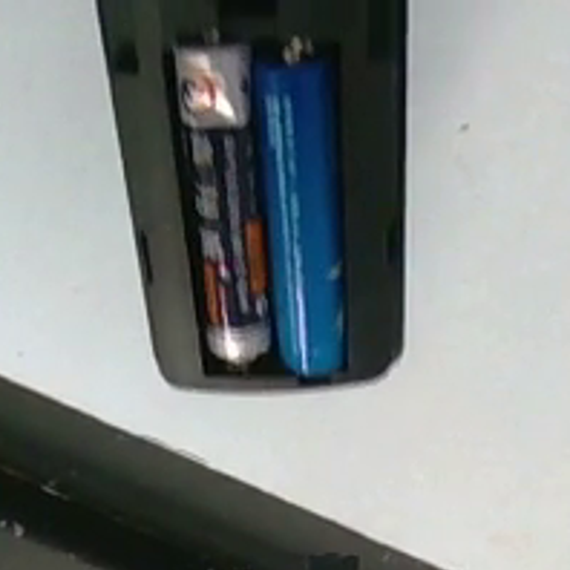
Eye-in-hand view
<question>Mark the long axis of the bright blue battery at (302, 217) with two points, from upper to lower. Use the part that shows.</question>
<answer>(286, 39) and (316, 379)</answer>
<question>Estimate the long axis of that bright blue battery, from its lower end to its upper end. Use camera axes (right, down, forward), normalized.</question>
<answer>[-0.09, -0.91, -0.40]</answer>
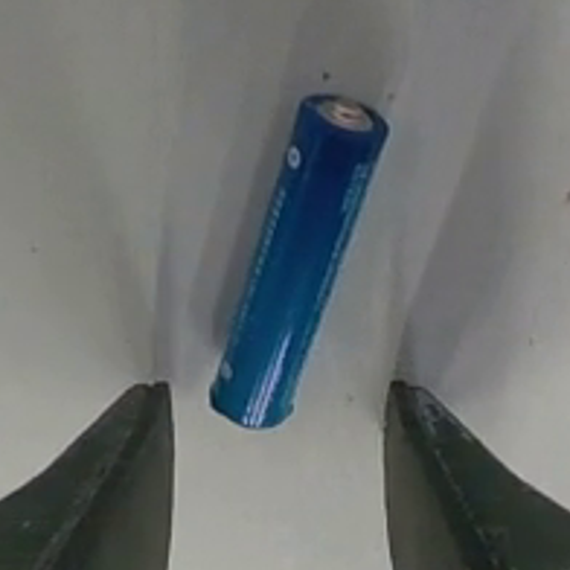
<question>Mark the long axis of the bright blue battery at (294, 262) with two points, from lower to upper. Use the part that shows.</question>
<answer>(244, 426) and (345, 98)</answer>
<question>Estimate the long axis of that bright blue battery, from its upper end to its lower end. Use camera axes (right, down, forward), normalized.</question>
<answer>[-0.25, 0.82, 0.51]</answer>
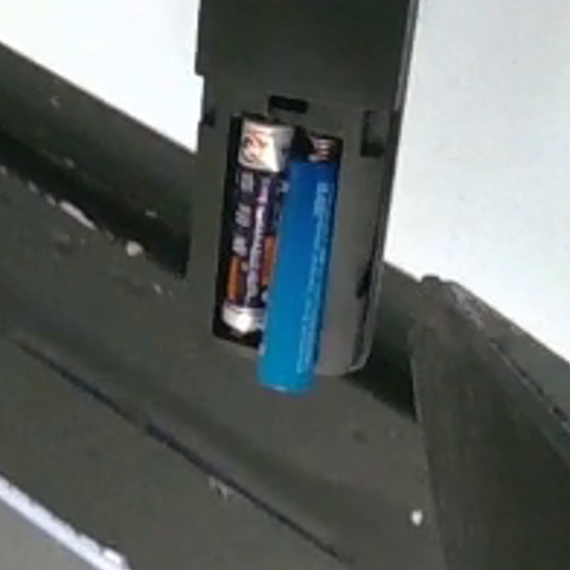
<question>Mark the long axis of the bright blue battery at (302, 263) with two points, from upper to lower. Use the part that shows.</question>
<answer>(318, 135) and (286, 391)</answer>
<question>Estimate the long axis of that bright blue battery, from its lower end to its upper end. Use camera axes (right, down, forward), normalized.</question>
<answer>[0.12, -0.97, -0.22]</answer>
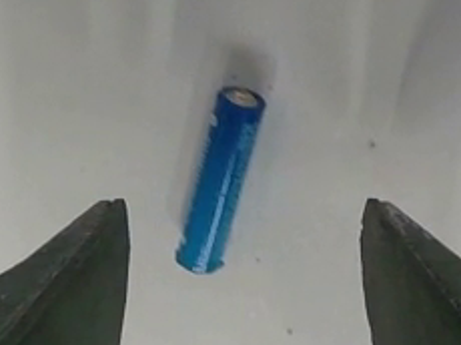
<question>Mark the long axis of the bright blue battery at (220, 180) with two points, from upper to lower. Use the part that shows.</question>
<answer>(243, 88) and (197, 273)</answer>
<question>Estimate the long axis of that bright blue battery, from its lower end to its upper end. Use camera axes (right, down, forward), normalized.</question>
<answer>[0.22, -0.86, -0.45]</answer>
